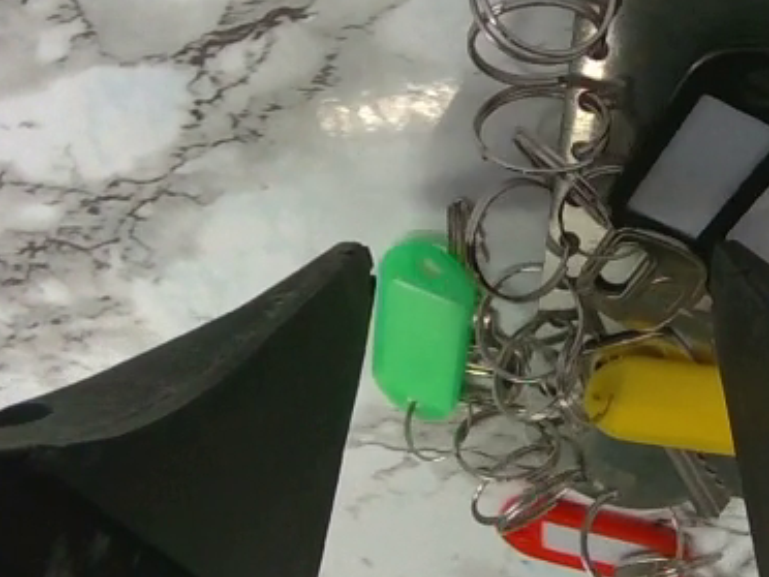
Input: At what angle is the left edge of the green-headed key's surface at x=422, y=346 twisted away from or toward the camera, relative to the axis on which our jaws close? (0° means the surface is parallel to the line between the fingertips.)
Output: 12° away from the camera
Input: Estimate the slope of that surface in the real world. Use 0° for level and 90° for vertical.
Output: 2°
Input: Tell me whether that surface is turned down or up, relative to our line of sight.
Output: down
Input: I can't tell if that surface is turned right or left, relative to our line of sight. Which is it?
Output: left
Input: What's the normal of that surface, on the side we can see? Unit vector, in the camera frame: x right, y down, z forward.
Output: x=-0.39, y=0.56, z=-0.73
